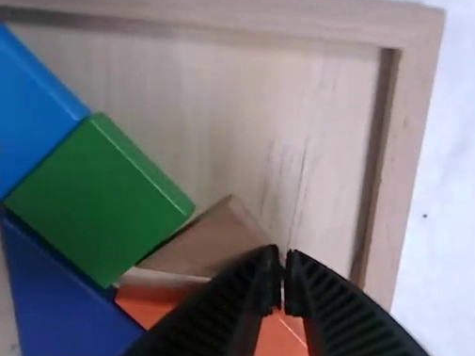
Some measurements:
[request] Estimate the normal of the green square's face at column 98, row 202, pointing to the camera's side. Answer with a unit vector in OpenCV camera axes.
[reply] (-0.14, 0.25, -0.96)
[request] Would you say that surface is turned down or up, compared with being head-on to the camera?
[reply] down
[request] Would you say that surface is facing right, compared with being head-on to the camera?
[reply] nope
